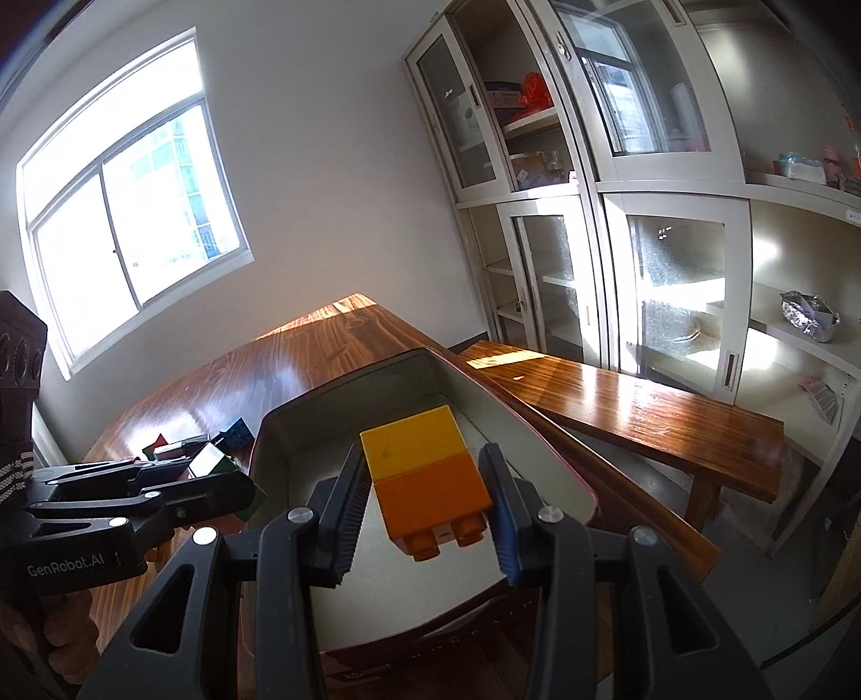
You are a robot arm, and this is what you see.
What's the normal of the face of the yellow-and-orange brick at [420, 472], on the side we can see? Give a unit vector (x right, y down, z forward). (-0.09, -0.69, -0.72)
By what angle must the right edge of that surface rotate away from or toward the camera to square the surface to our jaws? turn it 6° away from the camera
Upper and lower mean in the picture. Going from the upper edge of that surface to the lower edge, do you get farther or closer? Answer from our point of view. closer
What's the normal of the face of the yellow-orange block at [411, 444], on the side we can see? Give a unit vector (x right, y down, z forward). (-0.10, -0.70, -0.71)
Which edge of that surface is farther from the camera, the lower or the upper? upper
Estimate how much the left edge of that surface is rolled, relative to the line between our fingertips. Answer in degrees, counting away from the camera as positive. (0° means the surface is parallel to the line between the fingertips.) 7
